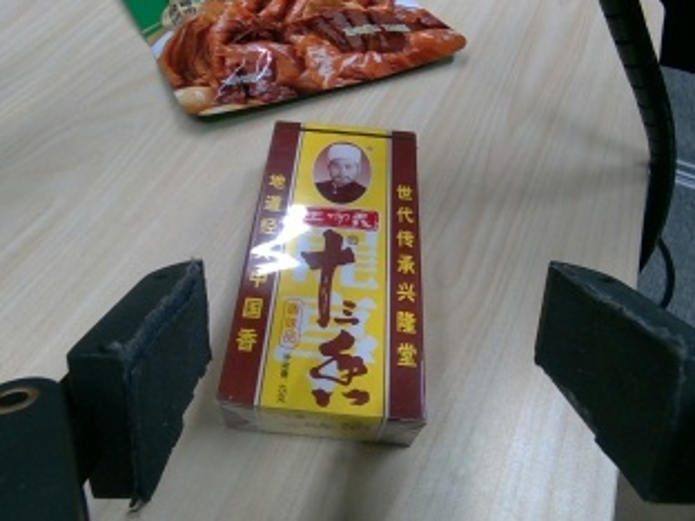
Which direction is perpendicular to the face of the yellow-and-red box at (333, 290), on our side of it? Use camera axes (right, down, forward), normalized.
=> x=0.08, y=-0.57, z=-0.82
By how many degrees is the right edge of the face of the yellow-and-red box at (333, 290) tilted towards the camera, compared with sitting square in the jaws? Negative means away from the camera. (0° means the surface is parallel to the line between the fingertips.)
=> -3
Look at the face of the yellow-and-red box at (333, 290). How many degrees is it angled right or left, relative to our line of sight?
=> right by 4 deg
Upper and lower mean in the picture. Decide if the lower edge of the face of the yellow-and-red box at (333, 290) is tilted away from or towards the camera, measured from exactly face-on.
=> towards
